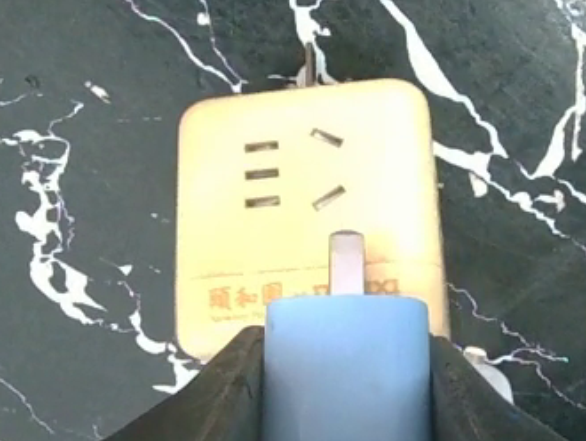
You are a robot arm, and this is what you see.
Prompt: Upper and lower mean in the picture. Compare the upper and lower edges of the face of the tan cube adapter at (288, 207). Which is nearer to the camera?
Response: lower

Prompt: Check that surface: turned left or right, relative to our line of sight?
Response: left

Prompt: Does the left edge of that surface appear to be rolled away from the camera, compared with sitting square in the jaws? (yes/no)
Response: yes

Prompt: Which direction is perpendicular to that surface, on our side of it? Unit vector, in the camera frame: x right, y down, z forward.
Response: (-0.24, -0.17, -0.96)

